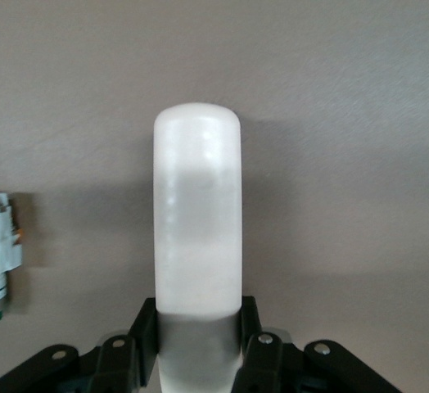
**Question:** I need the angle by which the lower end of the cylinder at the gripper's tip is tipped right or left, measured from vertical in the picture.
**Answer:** 0 deg

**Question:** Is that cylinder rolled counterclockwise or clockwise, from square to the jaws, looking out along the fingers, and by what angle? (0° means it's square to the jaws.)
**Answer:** 1 deg clockwise

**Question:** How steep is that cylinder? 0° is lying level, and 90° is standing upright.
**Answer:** 5 deg

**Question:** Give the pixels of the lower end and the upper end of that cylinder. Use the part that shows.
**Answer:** 198,392 and 197,103

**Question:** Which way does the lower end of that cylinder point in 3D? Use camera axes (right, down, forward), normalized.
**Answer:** (0.00, 1.00, 0.05)

